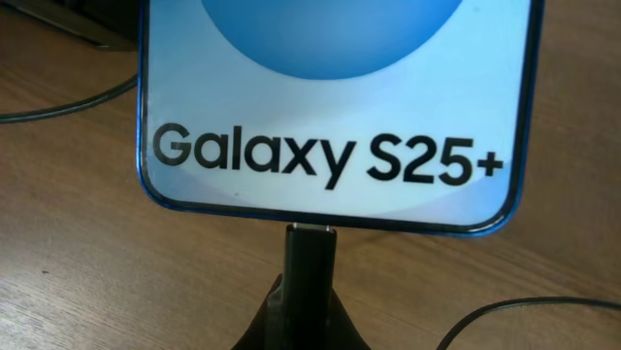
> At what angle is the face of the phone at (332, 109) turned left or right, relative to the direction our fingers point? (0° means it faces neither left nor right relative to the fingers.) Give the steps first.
Normal (right, down, forward): x=-0.10, y=0.10, z=-0.99
Fingers: x=0.00, y=-0.42, z=0.91
Result: Left by 6 degrees
